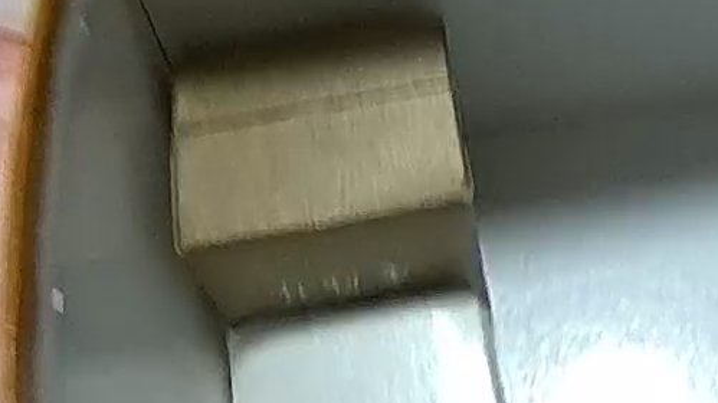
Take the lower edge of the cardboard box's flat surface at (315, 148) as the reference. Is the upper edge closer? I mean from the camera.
no

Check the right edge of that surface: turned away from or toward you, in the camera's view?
toward

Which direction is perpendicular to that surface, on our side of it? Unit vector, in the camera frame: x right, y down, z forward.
(-0.14, -0.44, -0.89)

